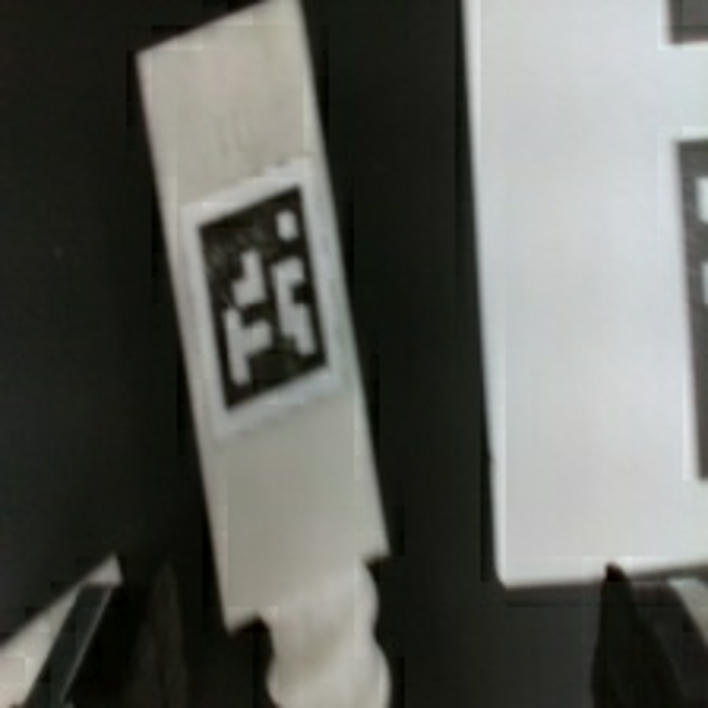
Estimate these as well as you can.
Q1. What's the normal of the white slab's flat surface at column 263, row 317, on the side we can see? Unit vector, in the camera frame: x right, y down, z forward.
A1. [0.05, -0.05, -1.00]

